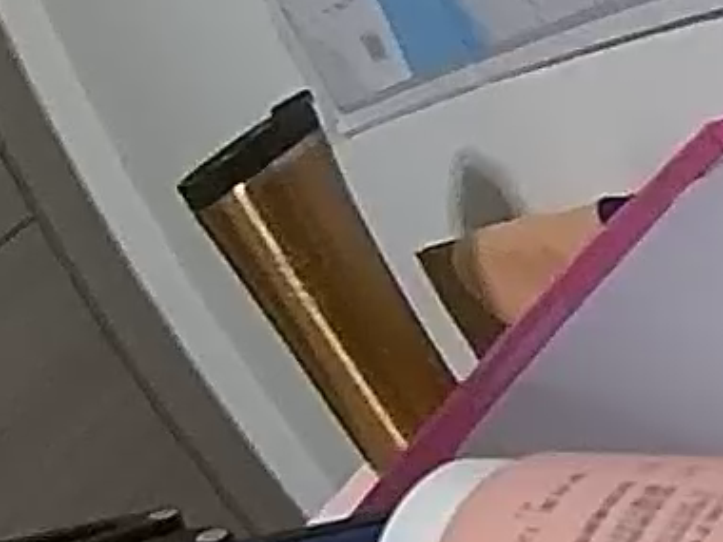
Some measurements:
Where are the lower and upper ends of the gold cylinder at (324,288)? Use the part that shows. (422,437) and (236,133)
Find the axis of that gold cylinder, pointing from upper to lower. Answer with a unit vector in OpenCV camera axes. (0.52, 0.80, 0.29)
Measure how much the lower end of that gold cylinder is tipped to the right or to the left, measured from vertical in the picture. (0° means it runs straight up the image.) To the right by 31°
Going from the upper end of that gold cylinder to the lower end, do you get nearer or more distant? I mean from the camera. More distant
